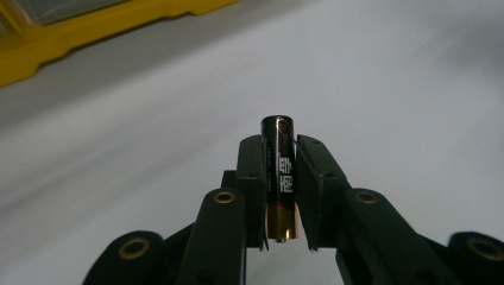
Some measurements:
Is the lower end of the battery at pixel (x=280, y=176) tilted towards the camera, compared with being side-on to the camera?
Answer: Yes.
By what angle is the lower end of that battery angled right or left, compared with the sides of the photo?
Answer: Right by 1°.
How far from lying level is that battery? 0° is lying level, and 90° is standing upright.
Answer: 14°.
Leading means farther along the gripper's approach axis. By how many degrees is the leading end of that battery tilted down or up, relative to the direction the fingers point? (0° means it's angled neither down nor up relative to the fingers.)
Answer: Up by 57°.
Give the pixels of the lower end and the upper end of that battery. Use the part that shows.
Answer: (x=282, y=241) and (x=279, y=115)
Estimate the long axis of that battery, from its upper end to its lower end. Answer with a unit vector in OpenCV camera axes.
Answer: [-0.01, 0.96, -0.26]
